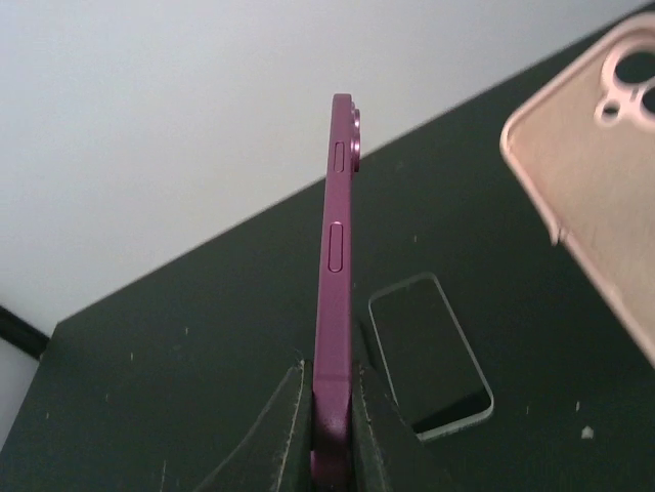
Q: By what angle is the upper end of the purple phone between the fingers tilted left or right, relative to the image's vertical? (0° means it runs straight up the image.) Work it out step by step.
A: Ends: upper (344, 94); lower (328, 485)
Result: right by 2 deg
